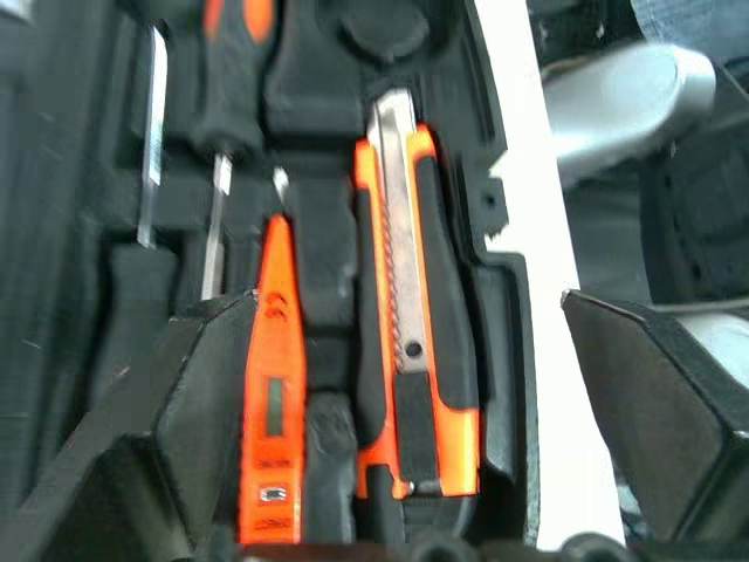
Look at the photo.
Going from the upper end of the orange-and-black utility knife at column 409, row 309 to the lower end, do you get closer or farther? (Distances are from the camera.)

closer

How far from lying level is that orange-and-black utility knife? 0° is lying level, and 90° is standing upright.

1 degree

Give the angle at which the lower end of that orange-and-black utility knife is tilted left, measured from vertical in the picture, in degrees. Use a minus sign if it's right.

-6

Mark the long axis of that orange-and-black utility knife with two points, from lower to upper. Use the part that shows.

column 433, row 539 and column 386, row 91

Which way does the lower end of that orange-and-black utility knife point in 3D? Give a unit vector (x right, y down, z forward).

x=0.08, y=0.95, z=-0.31

